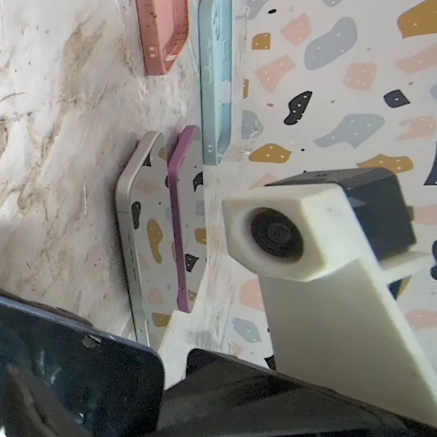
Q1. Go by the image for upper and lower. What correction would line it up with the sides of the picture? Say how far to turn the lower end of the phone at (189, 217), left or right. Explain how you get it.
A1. Ends: lower (192, 313); upper (185, 125)
Result: turn it 2° left

